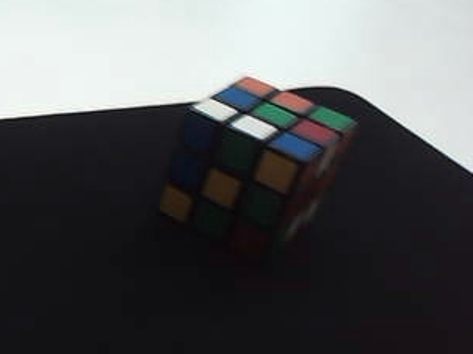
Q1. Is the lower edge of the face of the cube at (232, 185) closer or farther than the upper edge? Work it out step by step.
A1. Normal (right, down, forward): x=-0.41, y=0.35, z=-0.84
Result: Farther

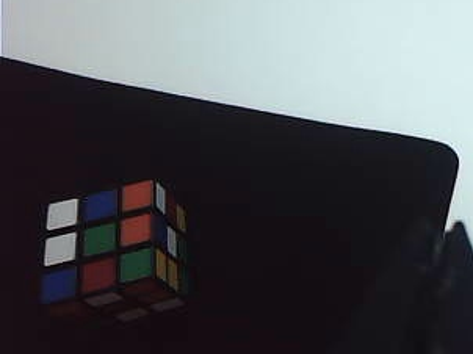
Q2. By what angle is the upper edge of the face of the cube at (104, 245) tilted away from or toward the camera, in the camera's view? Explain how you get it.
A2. Normal (right, down, forward): x=-0.27, y=-0.36, z=-0.89
Result: 19 degrees away

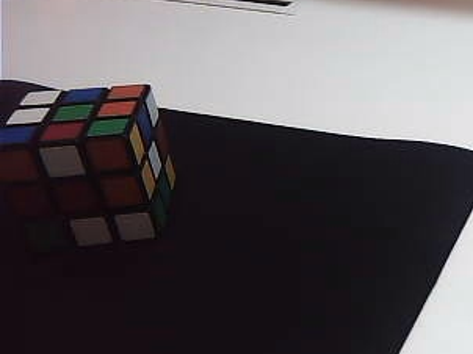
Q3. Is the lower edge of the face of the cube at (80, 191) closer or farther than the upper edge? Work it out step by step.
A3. Normal (right, down, forward): x=-0.08, y=0.51, z=-0.85
Result: Farther

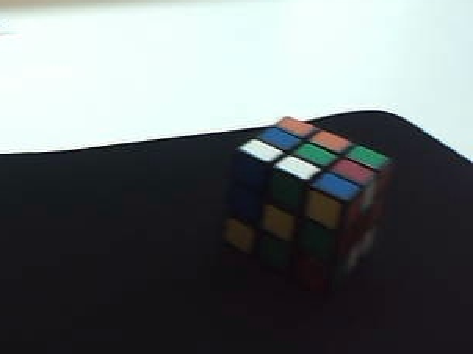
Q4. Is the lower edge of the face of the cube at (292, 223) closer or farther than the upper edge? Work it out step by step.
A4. Normal (right, down, forward): x=-0.47, y=0.40, z=-0.79
Result: Farther

